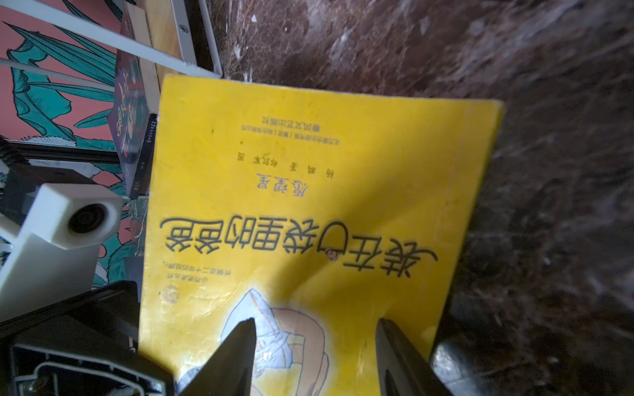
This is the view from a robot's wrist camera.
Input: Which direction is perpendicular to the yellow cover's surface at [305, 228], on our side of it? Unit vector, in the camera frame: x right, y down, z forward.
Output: (-0.11, 0.09, -0.99)
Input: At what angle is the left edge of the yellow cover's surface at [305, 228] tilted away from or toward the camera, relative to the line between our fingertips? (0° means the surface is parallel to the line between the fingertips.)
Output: away by 8°
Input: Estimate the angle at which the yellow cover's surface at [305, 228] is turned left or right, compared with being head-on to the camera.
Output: left by 10°
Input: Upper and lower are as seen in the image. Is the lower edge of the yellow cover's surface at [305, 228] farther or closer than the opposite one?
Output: farther
